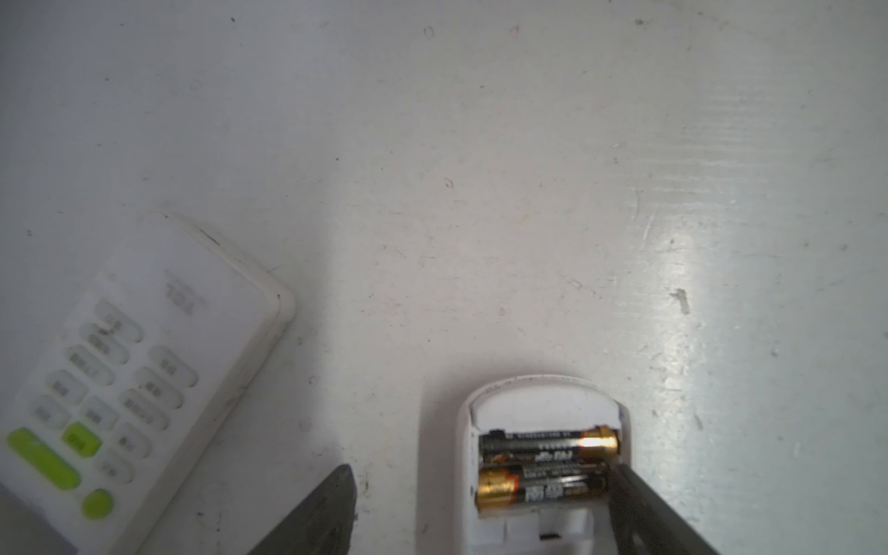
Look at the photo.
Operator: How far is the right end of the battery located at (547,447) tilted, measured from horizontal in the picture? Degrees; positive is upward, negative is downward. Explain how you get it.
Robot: Ends: right (619,444); left (479,449)
Result: 2
